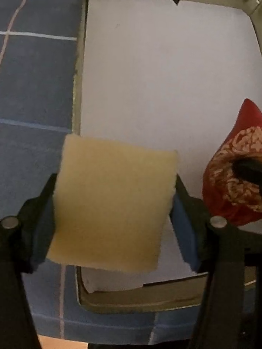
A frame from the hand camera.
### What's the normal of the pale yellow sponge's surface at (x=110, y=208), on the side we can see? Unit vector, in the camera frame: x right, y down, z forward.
[0.13, -0.01, -0.99]

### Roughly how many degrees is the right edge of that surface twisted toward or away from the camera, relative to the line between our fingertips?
3 degrees away

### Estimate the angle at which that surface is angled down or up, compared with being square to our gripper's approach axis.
29 degrees up

